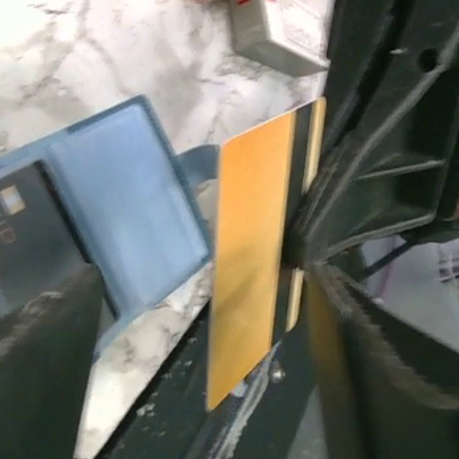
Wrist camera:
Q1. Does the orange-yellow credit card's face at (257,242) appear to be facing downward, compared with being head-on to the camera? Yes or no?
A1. Yes.

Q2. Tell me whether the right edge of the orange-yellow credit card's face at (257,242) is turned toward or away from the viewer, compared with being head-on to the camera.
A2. Away.

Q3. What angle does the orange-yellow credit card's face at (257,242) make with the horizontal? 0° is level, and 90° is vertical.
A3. 27°.

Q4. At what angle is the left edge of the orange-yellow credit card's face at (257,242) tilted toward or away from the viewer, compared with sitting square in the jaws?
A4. Toward by 55°.

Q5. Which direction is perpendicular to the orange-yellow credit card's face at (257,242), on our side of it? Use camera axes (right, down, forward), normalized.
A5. (0.83, 0.28, -0.49)

